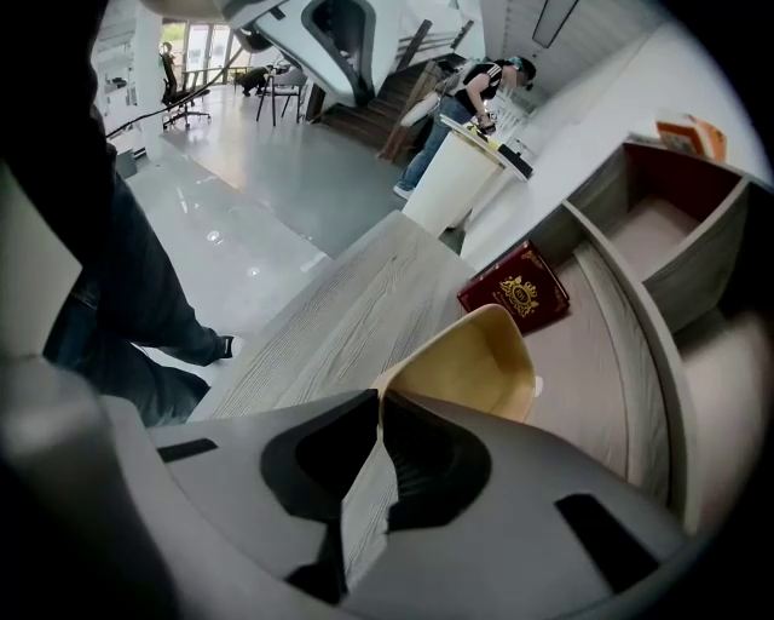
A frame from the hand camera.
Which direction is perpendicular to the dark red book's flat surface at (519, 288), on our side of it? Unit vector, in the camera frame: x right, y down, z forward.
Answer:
(-0.70, 0.40, -0.59)
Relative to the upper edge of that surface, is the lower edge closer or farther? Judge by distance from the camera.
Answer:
Farther
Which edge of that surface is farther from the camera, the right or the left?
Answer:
Left
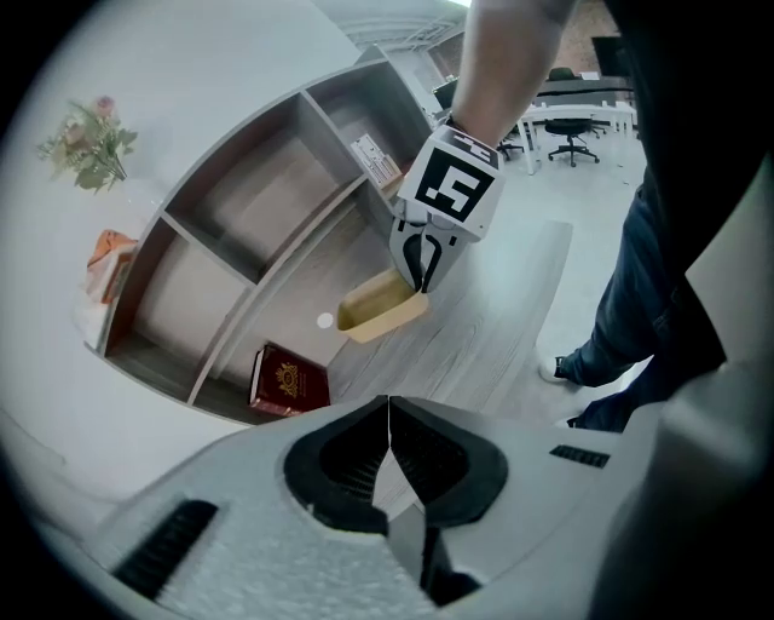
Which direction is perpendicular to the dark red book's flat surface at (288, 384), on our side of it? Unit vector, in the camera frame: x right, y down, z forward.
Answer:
(0.78, -0.60, -0.18)
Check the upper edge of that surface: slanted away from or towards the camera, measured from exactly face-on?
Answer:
Away
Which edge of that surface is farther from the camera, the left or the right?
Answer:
Right
